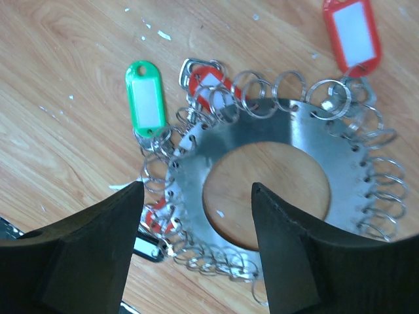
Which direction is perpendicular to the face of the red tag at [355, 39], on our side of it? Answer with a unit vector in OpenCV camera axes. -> [-0.16, 0.30, -0.94]
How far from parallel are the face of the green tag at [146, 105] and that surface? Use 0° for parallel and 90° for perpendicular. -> 4 deg
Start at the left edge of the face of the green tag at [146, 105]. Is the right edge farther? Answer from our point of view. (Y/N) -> N
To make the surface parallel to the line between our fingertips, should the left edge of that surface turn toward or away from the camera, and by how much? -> turn it 5 deg toward the camera
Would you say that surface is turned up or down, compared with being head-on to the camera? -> down
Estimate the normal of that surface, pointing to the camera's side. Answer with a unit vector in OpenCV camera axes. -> [-0.09, 0.33, -0.94]
